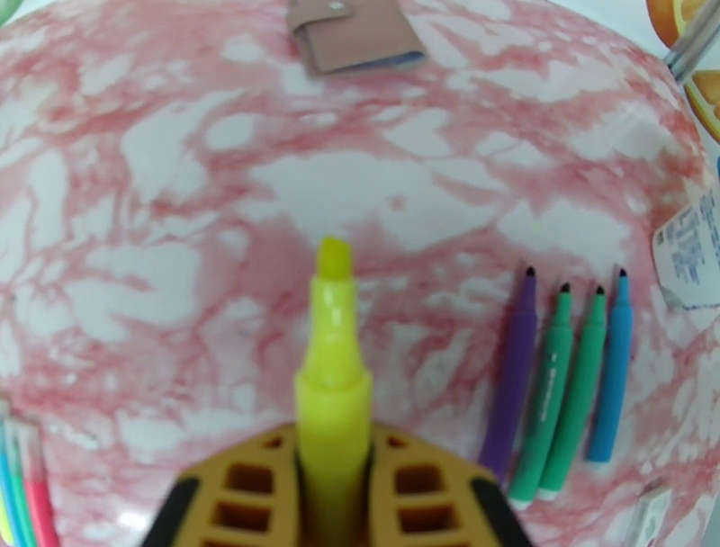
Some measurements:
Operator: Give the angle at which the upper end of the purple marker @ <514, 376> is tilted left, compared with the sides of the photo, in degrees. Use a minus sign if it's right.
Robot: -12
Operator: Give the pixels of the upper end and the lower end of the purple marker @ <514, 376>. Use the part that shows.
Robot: <530, 267> and <486, 482>
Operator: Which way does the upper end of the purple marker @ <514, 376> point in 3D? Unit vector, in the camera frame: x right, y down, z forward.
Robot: (0.23, -0.94, 0.24)
